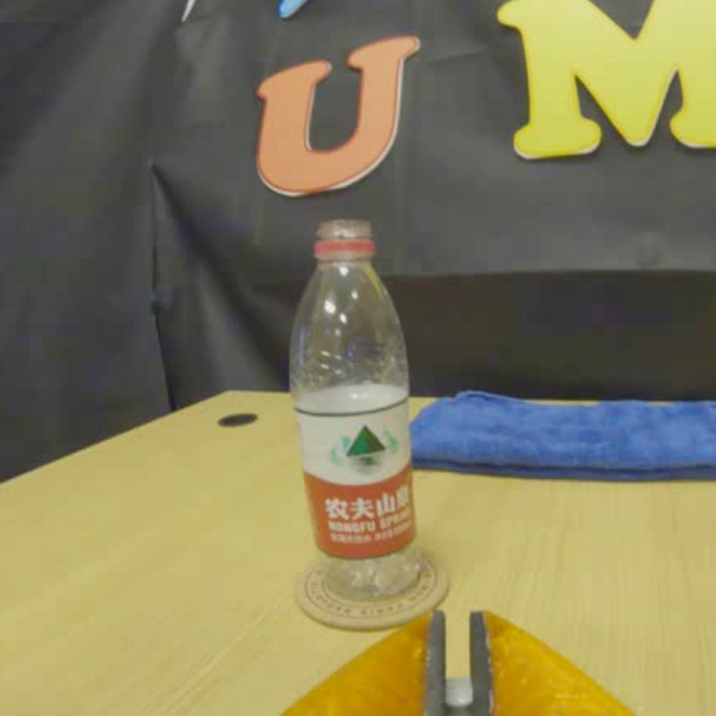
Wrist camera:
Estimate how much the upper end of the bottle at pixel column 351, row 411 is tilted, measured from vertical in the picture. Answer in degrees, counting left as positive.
4
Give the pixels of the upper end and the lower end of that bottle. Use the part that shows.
column 345, row 220 and column 371, row 601
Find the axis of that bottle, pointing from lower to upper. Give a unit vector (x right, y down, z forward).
x=-0.05, y=-1.00, z=-0.04
